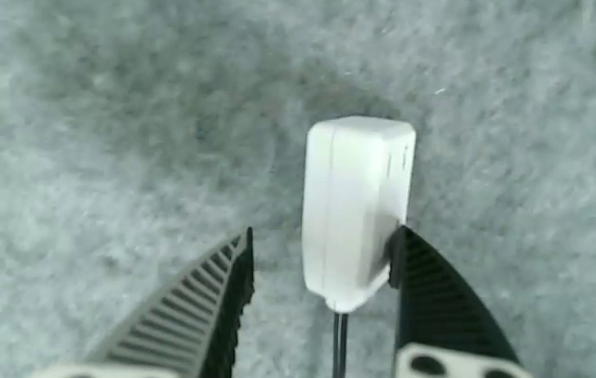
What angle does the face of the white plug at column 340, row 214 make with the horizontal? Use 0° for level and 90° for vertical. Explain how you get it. Normal (right, down, forward): (-0.51, 0.22, -0.83)
Up: (-0.04, 0.38, -0.92)
Result: 29°.
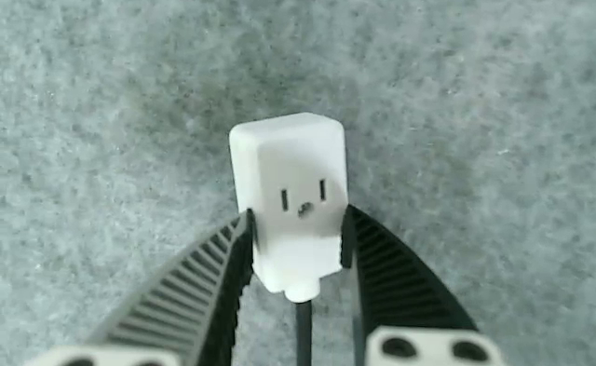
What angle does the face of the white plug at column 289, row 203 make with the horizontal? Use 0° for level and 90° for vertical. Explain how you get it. Normal (right, down, forward): (0.31, 0.28, -0.91)
Up: (-0.19, 0.25, -0.95)
Result: 29°.
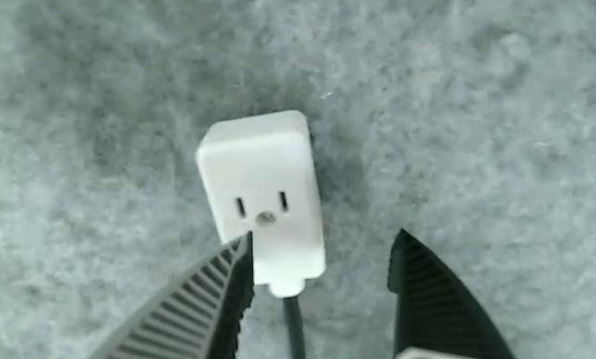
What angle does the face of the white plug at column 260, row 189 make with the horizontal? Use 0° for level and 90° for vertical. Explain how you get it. Normal (right, down, forward): (-0.01, 0.43, -0.90)
Up: (-0.02, 0.35, -0.93)
Result: 4°.
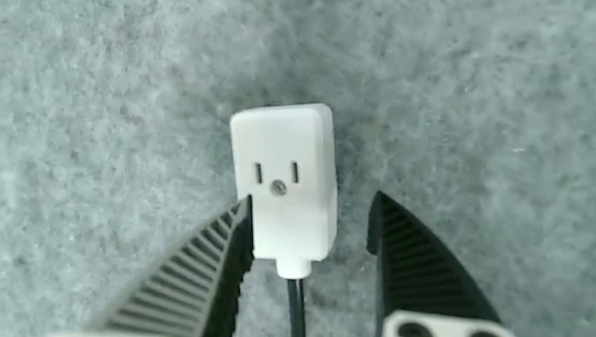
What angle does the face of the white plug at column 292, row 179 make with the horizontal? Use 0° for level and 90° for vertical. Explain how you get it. Normal (right, down, forward): (-0.25, 0.17, -0.95)
Up: (-0.30, 0.10, -0.95)
Result: 5°.
